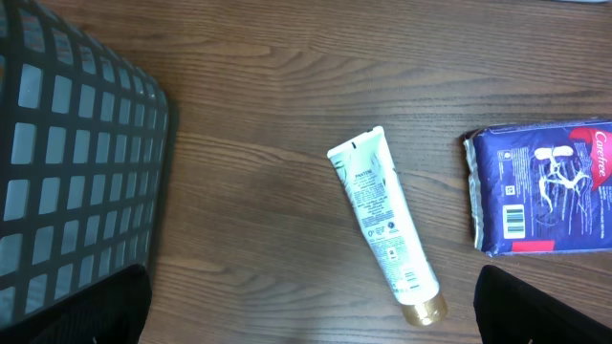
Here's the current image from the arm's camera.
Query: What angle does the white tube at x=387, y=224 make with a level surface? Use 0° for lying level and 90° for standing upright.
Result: 6 degrees
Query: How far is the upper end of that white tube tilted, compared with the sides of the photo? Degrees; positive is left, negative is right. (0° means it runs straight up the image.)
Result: 22
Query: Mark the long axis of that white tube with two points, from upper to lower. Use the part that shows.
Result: x=351, y=137 and x=428, y=323
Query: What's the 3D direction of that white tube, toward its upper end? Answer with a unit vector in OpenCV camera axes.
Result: [-0.36, -0.92, 0.15]
